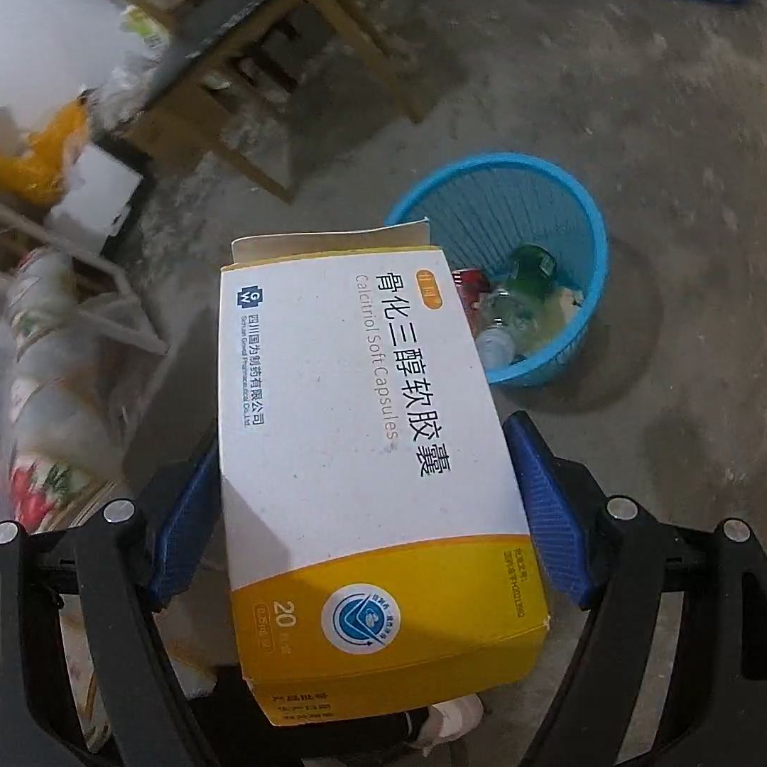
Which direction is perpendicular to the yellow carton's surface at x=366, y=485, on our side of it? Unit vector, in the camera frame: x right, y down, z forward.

x=0.07, y=-0.44, z=-0.90

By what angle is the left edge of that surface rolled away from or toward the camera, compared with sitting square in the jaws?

2° toward

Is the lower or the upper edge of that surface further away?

Upper

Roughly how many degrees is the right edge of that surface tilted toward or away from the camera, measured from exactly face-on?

2° away

